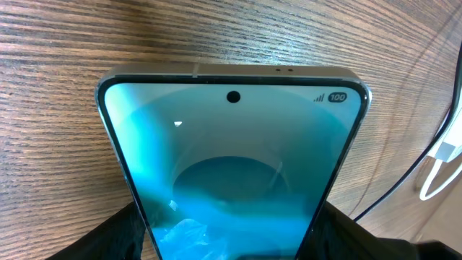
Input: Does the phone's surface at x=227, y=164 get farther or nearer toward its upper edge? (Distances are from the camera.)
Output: Nearer.
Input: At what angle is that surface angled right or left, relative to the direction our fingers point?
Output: Right by 2 degrees.
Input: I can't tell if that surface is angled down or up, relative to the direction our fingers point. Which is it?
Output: Down.
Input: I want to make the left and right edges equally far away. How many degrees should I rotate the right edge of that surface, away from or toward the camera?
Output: Turn it toward the camera by 1 degree.
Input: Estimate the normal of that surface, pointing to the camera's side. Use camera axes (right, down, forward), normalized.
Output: x=0.03, y=0.57, z=-0.82
